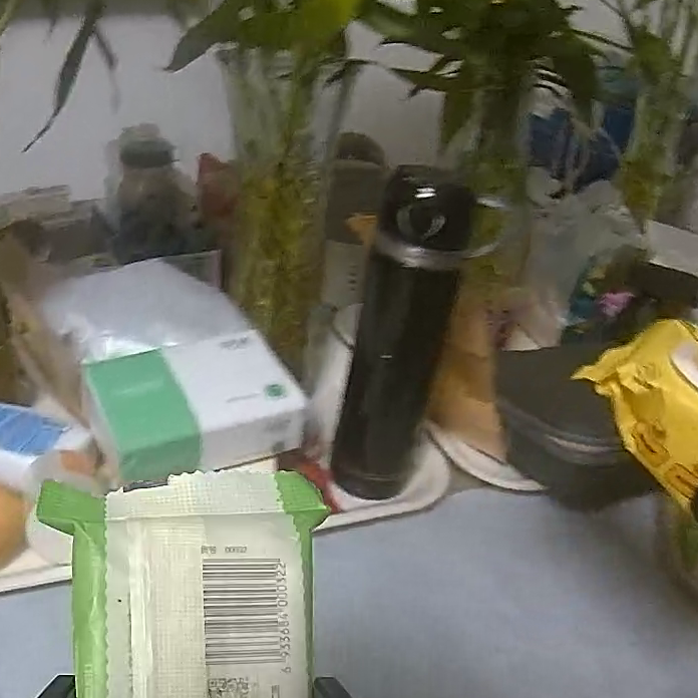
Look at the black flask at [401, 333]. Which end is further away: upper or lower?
lower
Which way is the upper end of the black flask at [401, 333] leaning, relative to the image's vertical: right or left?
right
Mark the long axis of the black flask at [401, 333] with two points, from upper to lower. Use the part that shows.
[433, 168] and [363, 498]
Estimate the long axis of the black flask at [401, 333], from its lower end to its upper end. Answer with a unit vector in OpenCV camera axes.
x=0.16, y=-0.87, z=-0.47
